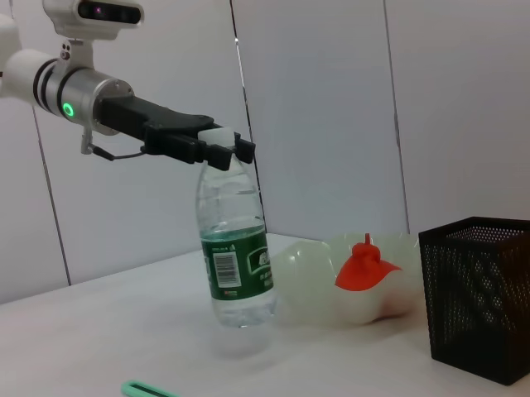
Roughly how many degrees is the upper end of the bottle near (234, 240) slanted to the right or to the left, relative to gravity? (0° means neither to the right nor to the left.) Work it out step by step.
Ends: upper (218, 157); lower (250, 326)
Axis, lower to upper (right, down, forward): [-0.18, -0.98, -0.03]
Up: [-0.15, -0.98, -0.13]
Result: 1° to the left
